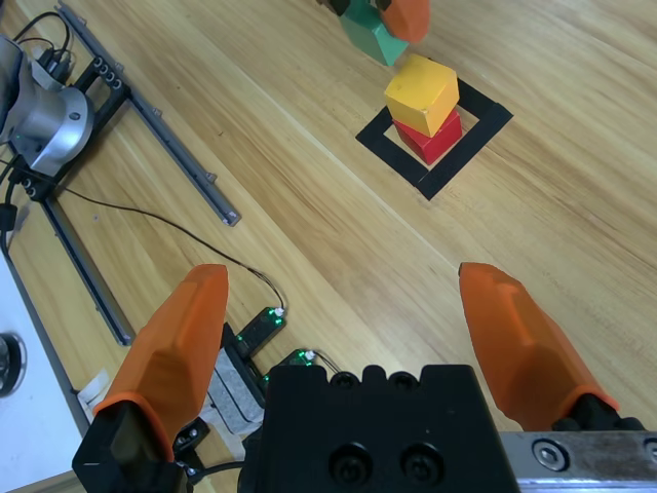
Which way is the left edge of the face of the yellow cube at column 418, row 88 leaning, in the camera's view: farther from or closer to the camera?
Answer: Farther.
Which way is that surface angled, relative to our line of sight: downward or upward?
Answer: Up.
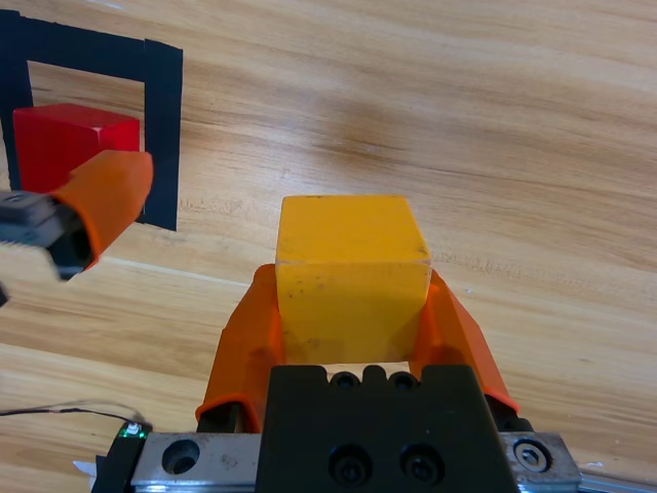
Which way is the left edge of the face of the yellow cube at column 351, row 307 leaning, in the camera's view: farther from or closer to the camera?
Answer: Closer.
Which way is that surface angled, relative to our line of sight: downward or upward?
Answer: Down.
